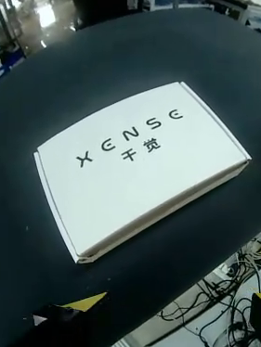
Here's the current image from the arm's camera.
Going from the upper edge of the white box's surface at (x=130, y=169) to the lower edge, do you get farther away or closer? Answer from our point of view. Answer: closer
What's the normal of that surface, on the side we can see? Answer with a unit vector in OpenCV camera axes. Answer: (-0.12, -0.43, -0.89)
